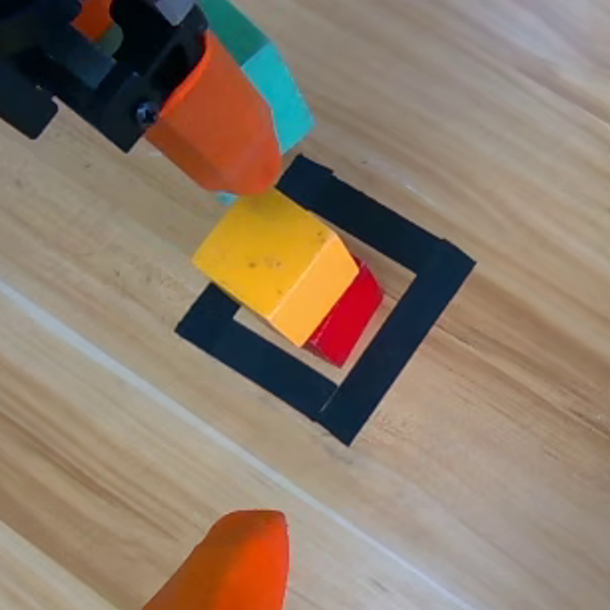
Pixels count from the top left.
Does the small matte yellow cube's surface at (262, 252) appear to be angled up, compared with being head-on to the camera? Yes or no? yes
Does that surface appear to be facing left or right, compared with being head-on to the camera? left
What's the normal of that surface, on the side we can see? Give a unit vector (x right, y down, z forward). (-0.34, -0.33, -0.88)
